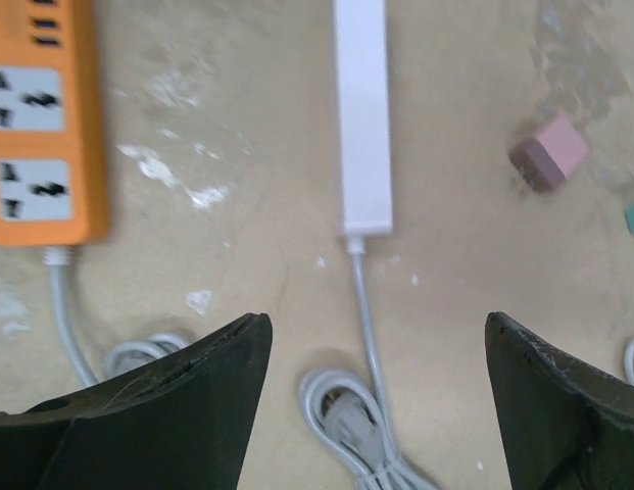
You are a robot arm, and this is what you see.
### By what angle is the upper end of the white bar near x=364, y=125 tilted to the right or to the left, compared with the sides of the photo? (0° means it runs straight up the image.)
4 degrees left

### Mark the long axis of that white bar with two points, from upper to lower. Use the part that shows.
x=356, y=0 and x=371, y=235

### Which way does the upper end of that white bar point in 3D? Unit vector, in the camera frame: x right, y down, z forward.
(-0.07, -1.00, -0.05)

